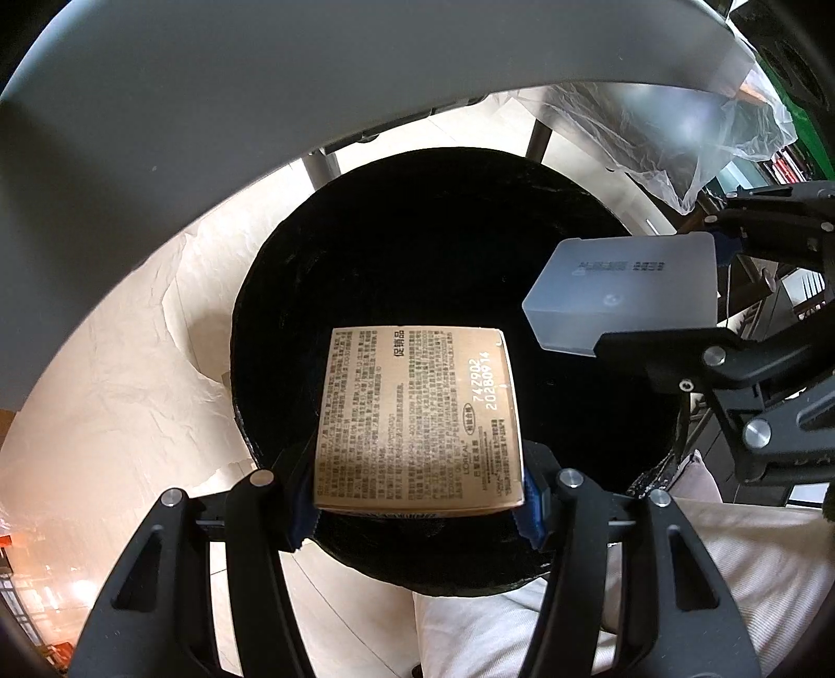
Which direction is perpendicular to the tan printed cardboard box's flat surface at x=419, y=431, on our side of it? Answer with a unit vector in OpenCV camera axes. (0.01, -0.57, -0.82)
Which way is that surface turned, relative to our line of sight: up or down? Up.
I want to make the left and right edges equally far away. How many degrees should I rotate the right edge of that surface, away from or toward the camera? Turn it toward the camera by 1 degree.
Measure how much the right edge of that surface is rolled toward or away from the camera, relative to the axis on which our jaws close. Toward by 1 degree.
